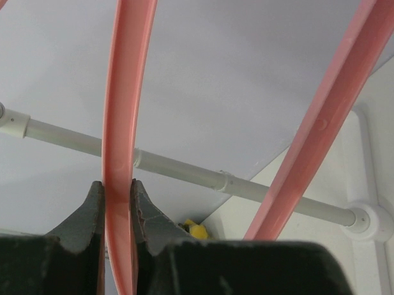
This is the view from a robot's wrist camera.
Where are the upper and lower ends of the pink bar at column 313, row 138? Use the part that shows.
column 388, row 0 and column 257, row 245
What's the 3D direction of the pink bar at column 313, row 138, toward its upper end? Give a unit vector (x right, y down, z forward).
[0.33, -0.91, -0.23]
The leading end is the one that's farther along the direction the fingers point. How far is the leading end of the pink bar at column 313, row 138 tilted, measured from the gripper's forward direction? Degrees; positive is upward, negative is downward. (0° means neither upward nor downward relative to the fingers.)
59
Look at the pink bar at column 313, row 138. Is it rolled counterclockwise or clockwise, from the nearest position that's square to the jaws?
clockwise
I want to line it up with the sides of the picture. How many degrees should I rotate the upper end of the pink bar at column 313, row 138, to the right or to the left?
turn it to the left by 28°
